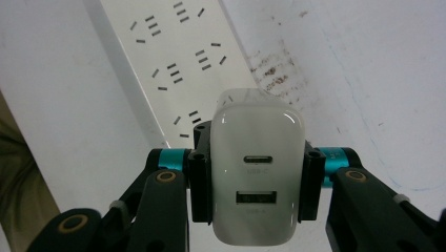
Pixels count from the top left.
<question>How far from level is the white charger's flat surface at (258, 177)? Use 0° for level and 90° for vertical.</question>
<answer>11 degrees</answer>
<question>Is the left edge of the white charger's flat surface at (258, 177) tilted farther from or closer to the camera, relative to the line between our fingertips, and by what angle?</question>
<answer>1 degree farther</answer>
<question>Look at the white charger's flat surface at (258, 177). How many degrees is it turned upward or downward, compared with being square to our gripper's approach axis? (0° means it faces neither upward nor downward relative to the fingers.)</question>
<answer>4 degrees up</answer>
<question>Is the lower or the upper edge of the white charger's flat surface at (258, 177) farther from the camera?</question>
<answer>Lower</answer>
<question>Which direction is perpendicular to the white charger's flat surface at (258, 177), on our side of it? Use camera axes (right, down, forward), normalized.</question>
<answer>[0.00, 0.24, -0.97]</answer>
